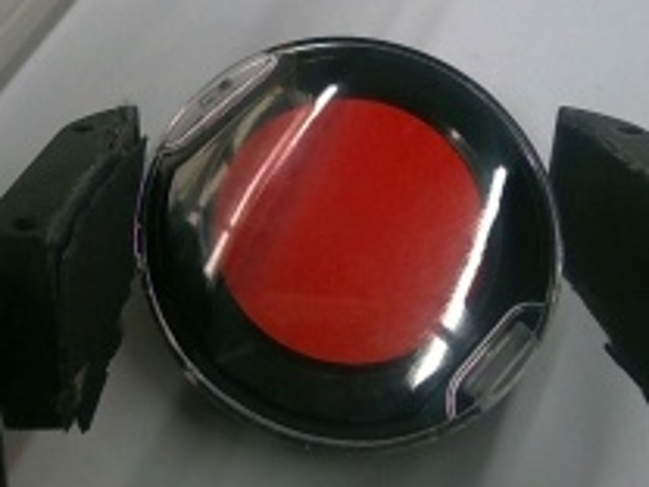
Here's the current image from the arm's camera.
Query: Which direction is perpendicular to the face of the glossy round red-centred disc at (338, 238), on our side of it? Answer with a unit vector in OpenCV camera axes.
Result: x=0.07, y=-0.26, z=-0.96
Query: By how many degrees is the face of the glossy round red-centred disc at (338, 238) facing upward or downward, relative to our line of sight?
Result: 16° up
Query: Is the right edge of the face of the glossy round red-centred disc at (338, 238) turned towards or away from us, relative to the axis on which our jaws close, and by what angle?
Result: 1° away
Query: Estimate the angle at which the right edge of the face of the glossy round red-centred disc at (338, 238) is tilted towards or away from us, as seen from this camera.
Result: 5° away
